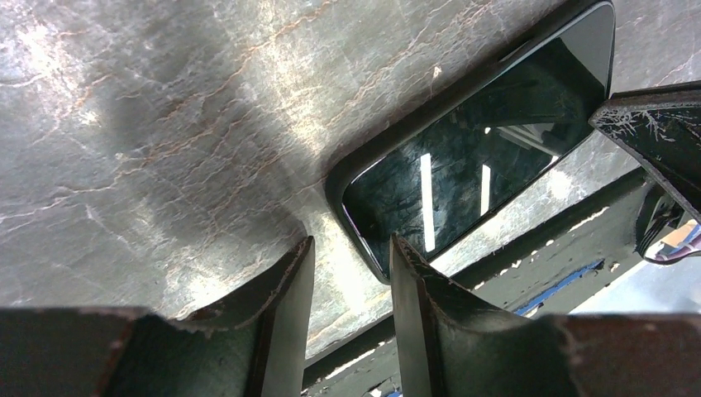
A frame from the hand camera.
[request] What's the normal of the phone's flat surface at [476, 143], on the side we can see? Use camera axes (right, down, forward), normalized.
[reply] [0.45, 0.45, -0.77]
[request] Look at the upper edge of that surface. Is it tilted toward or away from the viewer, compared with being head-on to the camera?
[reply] Toward.
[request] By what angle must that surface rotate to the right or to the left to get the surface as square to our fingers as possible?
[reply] Turn it 29° left.
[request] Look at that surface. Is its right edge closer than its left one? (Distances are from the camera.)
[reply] No.
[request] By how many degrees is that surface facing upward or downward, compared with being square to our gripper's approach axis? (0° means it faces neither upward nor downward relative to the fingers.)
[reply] 20° up.
